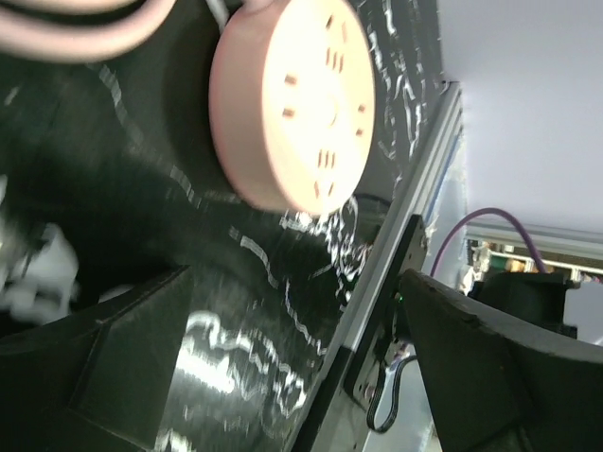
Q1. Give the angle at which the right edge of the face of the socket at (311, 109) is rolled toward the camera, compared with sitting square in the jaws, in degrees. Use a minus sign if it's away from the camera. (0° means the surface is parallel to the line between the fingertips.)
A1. -56

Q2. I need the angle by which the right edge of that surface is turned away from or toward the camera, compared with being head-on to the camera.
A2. 57° away

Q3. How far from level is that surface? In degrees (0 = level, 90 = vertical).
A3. 0°

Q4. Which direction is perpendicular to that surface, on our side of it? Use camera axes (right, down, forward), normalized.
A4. [0.83, 0.14, -0.55]

